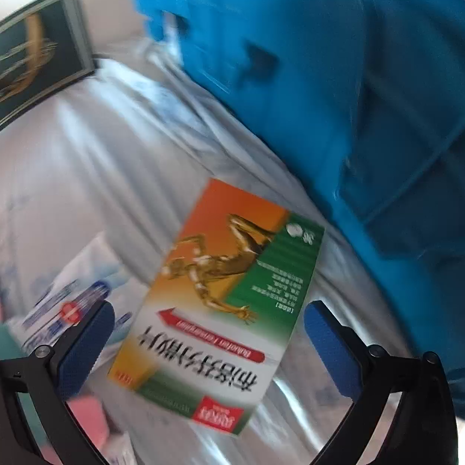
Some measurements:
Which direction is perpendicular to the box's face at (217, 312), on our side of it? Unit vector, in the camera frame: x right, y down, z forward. x=0.08, y=-0.40, z=-0.92
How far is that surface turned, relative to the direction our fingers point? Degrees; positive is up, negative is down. 38
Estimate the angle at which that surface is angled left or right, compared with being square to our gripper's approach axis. left by 1 degree
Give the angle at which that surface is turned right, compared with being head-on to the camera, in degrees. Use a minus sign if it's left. 1
